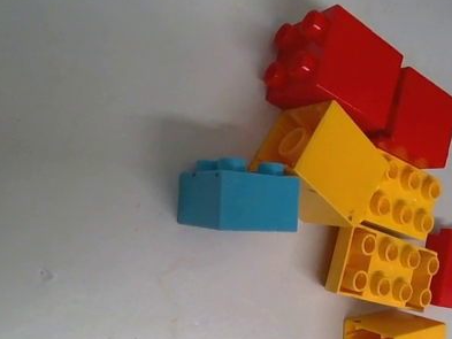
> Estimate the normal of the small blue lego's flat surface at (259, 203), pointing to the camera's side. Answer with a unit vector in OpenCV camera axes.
(0.49, -0.05, -0.87)
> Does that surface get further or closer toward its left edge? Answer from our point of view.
closer
